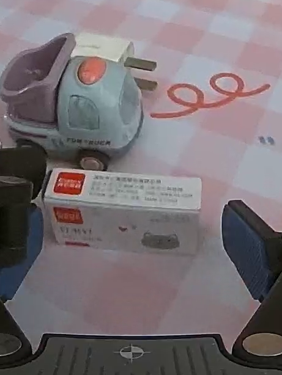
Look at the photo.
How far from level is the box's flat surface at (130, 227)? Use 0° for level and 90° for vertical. 89°
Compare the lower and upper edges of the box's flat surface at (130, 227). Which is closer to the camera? The upper edge
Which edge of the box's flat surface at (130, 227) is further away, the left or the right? The left edge
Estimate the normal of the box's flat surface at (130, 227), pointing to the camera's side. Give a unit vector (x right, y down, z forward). x=-0.12, y=0.80, z=-0.58
